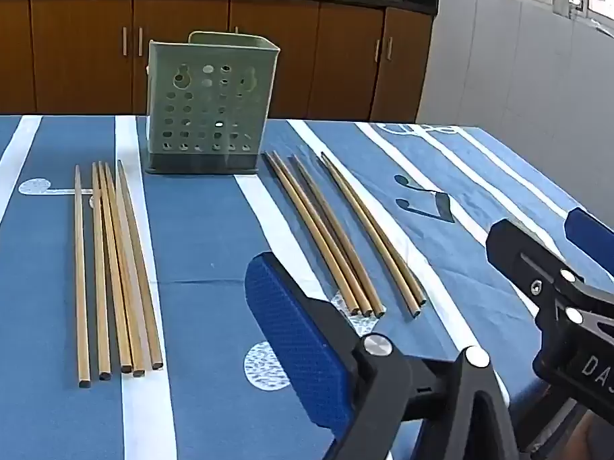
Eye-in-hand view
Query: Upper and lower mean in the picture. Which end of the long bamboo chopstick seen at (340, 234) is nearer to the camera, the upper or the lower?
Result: the lower end
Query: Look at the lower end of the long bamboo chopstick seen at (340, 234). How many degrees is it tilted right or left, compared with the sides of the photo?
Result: right by 29°
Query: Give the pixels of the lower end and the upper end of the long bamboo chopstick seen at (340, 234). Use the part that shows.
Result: (381, 316) and (293, 155)
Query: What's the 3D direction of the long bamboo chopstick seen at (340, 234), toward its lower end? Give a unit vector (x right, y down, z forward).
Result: [0.31, 0.60, -0.74]
